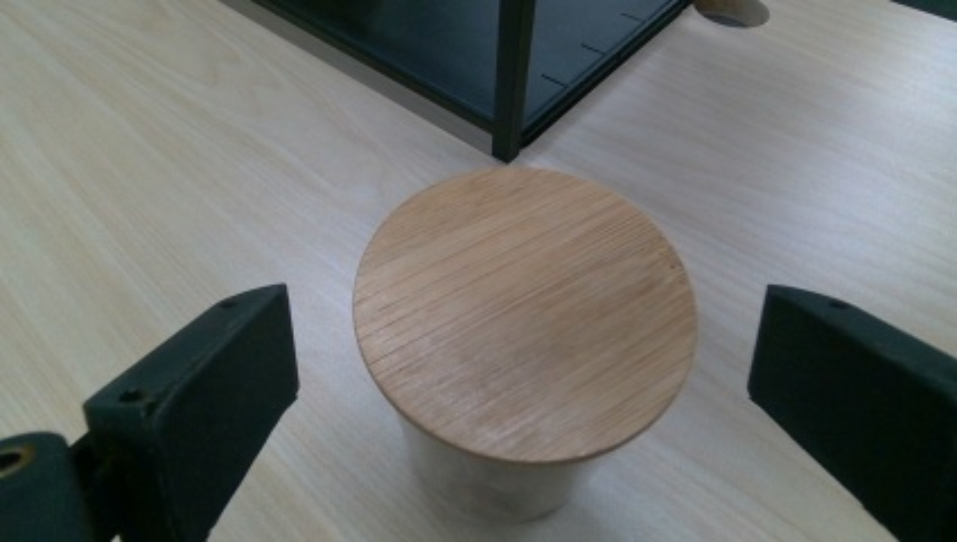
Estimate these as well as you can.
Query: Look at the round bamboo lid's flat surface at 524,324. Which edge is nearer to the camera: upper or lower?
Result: Lower
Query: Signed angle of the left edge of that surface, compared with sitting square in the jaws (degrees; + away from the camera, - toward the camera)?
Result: -1
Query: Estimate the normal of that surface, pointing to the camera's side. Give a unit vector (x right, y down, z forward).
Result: [0.02, -0.57, -0.82]
